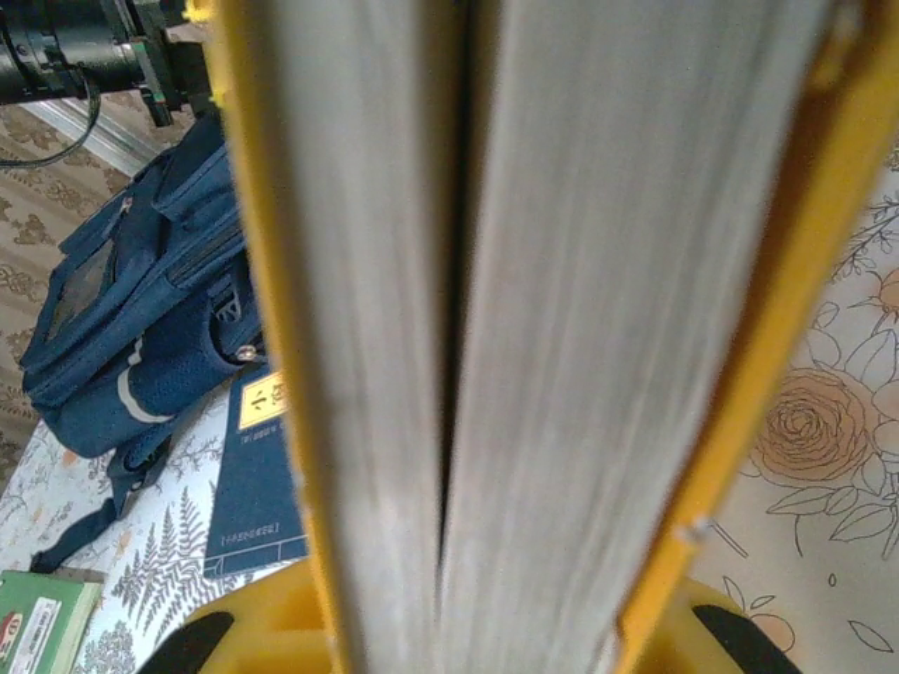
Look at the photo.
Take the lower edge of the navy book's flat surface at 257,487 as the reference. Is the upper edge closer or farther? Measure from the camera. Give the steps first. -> Normal (right, down, forward): [-0.58, -0.40, -0.71]
Result: farther
